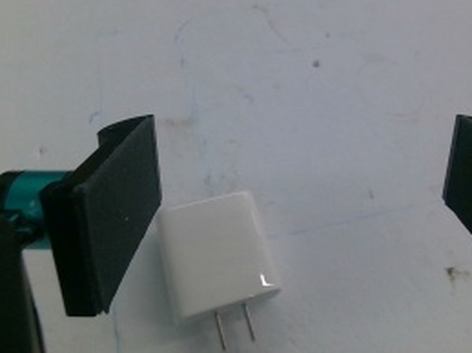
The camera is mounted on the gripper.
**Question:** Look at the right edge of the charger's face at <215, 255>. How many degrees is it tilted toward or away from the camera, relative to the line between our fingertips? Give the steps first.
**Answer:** Normal (right, down, forward): x=0.04, y=-0.48, z=-0.88
Line between the fingertips: x=1.00, y=0.00, z=-0.08
Result: 6° away

